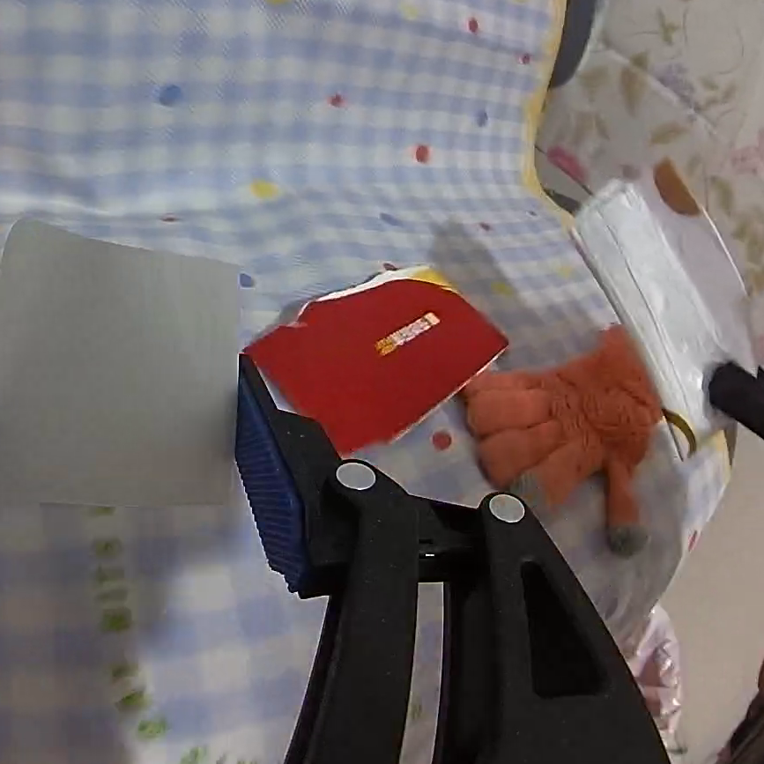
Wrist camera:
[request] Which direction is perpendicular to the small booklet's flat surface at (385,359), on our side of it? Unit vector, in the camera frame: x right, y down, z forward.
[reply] [0.43, -0.62, -0.66]
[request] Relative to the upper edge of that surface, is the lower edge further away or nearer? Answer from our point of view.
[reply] nearer
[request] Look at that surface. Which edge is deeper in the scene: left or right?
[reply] the right edge
